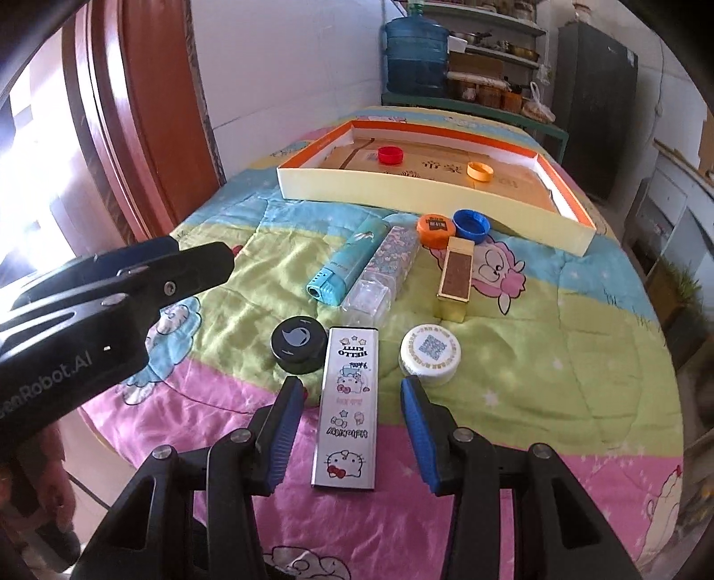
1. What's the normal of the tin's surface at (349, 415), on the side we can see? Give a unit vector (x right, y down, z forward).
x=-0.02, y=-0.68, z=-0.73
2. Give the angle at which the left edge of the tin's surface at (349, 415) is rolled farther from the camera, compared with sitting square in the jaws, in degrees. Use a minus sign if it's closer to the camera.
2
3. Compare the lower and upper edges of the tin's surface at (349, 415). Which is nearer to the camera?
The lower edge.
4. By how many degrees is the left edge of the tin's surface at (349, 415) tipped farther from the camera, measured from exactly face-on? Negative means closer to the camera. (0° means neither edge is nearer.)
3
